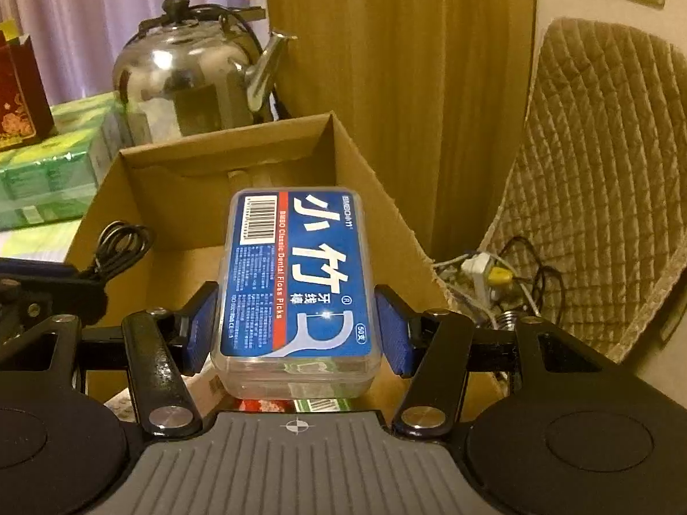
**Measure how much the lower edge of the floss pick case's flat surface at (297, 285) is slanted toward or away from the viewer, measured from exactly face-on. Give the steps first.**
Normal (right, down, forward): x=0.06, y=-0.61, z=-0.79
Result: Toward by 34 degrees

